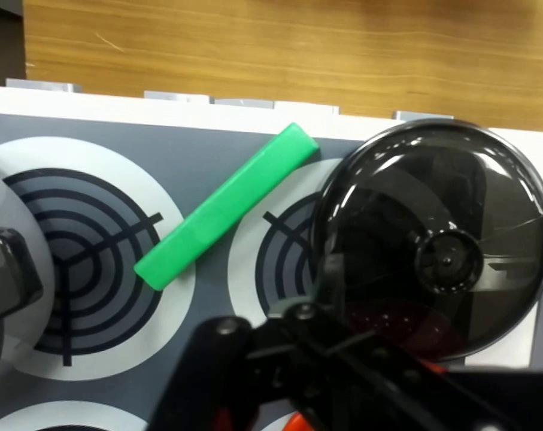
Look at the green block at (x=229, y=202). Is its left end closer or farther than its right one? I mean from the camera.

Farther

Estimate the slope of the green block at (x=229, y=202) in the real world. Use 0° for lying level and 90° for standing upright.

7°

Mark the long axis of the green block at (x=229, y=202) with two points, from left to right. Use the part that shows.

(x=144, y=281) and (x=305, y=131)

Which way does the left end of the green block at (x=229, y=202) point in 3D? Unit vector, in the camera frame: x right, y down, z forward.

(-0.71, 0.69, 0.14)

